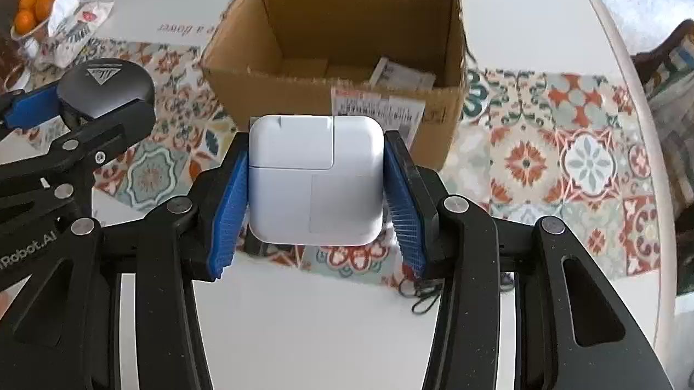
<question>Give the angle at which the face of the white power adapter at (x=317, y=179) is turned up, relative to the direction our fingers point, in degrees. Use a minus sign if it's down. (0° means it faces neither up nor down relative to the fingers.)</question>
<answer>31</answer>
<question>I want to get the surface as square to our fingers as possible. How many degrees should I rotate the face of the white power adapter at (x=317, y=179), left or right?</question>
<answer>Turn it right by 1°</answer>
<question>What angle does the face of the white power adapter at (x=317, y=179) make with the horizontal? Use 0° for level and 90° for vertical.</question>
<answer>30°</answer>
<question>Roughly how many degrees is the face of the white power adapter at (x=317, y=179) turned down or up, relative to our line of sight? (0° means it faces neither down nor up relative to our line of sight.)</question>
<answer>Down by 5°</answer>
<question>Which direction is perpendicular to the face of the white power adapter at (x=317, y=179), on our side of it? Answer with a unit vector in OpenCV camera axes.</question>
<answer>[0.07, 0.14, -0.99]</answer>
